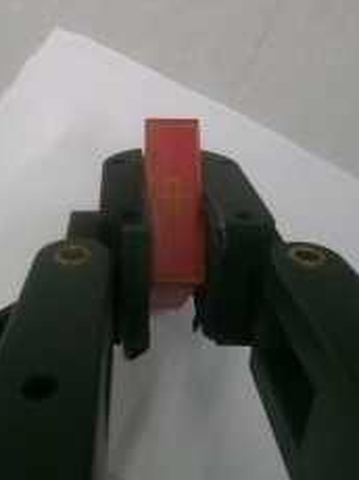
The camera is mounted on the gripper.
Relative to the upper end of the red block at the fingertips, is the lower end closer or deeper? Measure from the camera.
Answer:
closer
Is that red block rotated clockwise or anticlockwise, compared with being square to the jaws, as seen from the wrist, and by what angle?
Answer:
anticlockwise by 2 degrees
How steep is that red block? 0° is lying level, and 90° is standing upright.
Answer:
7 degrees
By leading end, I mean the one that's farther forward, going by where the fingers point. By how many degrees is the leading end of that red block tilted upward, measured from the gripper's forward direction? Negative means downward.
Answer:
63
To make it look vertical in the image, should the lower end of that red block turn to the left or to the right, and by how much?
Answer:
turn it to the left by 3 degrees
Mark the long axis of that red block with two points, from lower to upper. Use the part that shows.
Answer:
column 179, row 307 and column 169, row 118
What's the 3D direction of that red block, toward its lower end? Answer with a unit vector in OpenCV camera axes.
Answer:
x=0.05, y=0.99, z=-0.15
